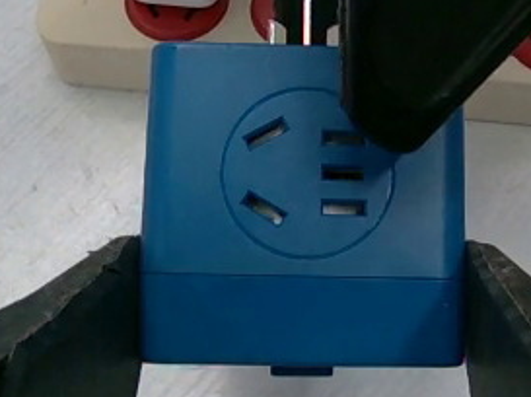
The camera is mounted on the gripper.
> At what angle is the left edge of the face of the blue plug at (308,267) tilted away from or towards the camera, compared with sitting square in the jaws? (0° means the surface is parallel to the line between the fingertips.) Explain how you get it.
Normal (right, down, forward): x=-0.05, y=-0.13, z=-0.99
Line between the fingertips: x=1.00, y=0.00, z=-0.10
Result: towards the camera by 3°
